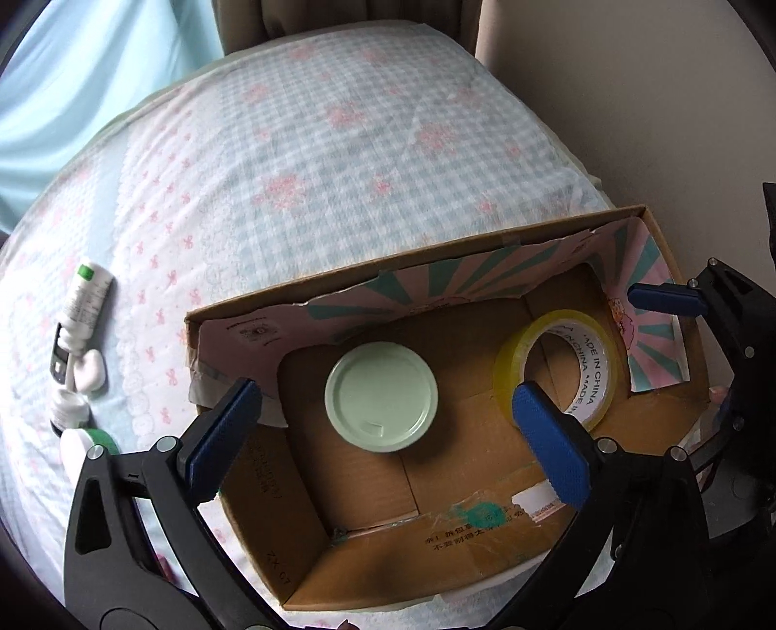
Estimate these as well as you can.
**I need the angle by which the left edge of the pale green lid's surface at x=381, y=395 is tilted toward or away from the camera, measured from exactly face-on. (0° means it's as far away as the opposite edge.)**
1 deg toward

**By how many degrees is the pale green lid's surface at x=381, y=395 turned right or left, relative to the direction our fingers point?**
2 deg right

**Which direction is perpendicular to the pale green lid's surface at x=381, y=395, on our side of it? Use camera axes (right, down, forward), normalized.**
(0.04, -0.23, -0.97)

